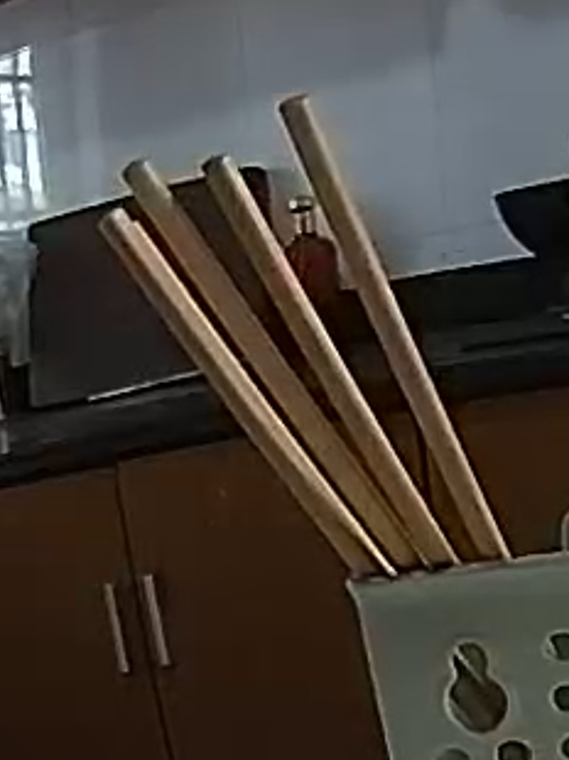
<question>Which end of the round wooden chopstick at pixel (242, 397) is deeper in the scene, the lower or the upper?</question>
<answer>Lower</answer>
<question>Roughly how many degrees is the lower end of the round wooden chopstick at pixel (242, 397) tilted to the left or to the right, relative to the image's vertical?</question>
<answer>36 degrees right</answer>
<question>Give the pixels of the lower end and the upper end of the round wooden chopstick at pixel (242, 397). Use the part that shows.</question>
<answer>(378, 581) and (111, 211)</answer>
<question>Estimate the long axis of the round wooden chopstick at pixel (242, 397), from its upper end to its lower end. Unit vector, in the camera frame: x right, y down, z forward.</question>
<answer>[0.58, 0.79, 0.17]</answer>
